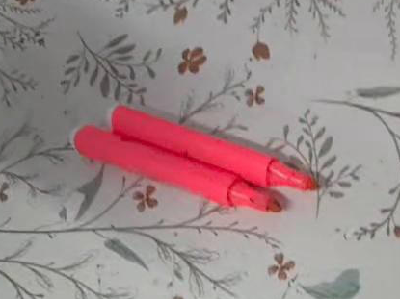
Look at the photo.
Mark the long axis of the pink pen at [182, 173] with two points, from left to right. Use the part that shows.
[74, 137] and [281, 207]
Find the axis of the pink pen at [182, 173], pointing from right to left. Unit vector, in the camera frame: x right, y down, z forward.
[-0.83, -0.24, 0.50]
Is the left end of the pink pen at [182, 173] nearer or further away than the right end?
further away
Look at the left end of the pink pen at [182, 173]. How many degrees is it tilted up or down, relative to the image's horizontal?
up by 19 degrees
